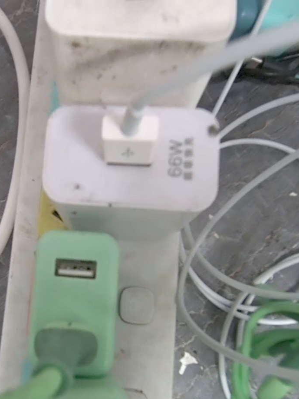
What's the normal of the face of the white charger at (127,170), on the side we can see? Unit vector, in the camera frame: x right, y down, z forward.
(0.12, -0.26, -0.96)
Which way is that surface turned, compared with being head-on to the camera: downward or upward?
Up
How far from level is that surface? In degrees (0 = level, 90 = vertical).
4 deg
